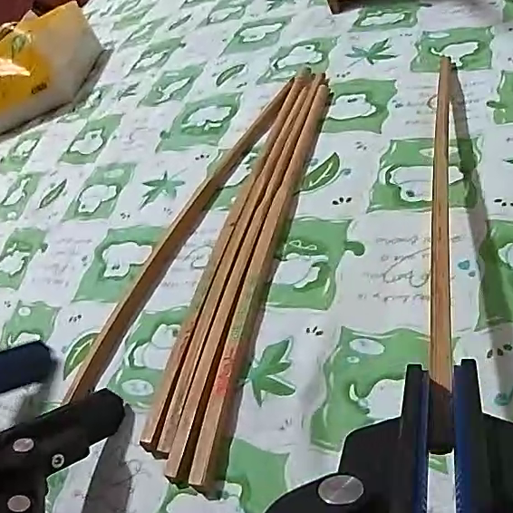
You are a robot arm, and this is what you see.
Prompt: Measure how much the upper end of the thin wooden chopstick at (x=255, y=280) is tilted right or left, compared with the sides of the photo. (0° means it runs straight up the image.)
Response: 18 degrees right

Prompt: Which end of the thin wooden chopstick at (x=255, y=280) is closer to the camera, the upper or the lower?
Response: lower

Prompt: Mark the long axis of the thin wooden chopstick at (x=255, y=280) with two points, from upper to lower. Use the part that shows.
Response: (x=331, y=78) and (x=196, y=486)

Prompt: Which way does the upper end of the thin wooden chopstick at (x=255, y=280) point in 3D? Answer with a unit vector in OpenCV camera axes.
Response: x=0.28, y=-0.78, z=0.56

